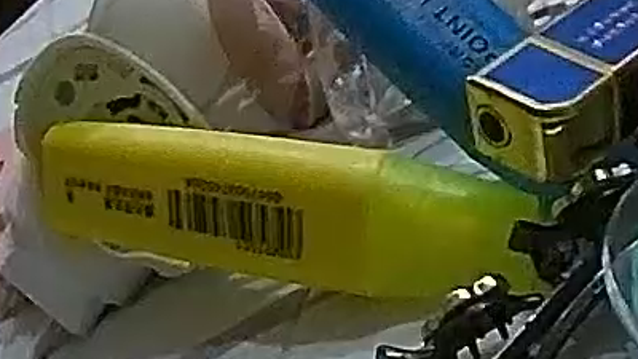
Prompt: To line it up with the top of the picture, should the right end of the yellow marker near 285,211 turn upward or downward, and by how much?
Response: Turn it 8° up.

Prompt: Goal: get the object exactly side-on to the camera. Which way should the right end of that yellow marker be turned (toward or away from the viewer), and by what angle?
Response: Turn it 19° away from the viewer.

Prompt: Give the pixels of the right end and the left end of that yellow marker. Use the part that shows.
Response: 541,245 and 37,172

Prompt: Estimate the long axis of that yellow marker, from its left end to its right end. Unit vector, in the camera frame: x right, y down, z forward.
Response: x=0.95, y=0.12, z=-0.27

